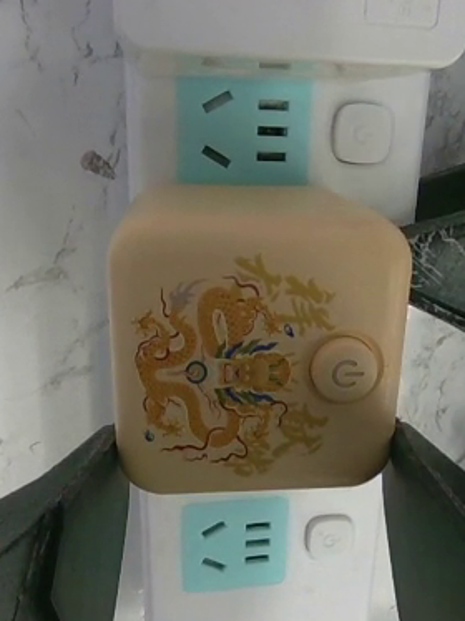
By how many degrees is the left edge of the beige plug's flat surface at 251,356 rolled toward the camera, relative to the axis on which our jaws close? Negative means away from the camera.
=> 7
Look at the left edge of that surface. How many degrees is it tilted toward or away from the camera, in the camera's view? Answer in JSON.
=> {"direction": "toward", "degrees": 6}
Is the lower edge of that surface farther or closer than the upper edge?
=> farther
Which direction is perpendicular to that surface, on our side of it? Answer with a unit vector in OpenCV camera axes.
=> x=0.07, y=0.26, z=-0.96
